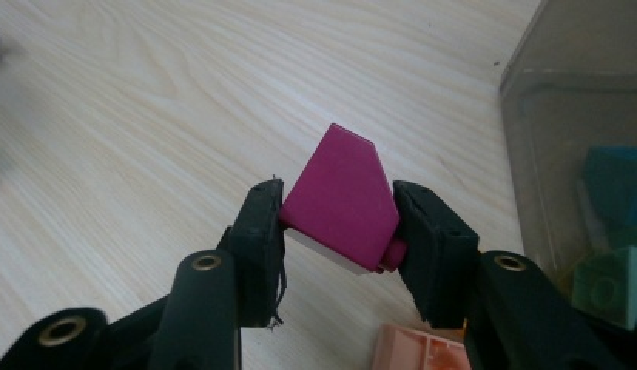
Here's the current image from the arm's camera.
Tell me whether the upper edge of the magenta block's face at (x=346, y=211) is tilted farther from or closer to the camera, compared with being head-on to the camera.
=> Farther.
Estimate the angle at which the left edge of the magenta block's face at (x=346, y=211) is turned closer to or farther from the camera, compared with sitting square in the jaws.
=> Closer by 1 deg.
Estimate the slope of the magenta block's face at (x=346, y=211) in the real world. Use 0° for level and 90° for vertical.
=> 8 deg.
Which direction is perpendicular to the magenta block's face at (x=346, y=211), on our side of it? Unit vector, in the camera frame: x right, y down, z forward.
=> [0.06, -0.29, -0.95]
